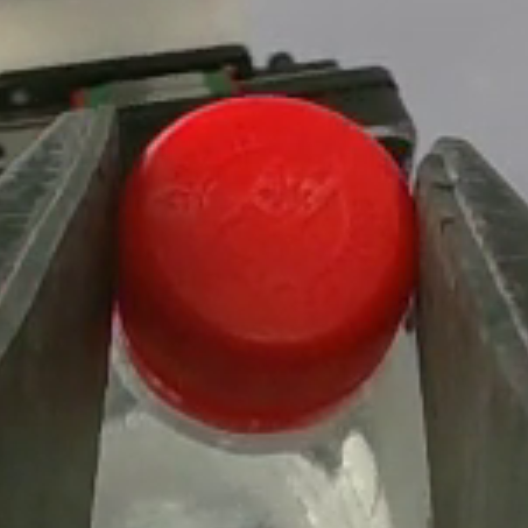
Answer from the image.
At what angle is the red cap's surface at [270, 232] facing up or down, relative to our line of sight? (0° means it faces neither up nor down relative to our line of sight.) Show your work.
Normal (right, down, forward): [0.03, -0.27, -0.96]
Result: 17 deg up
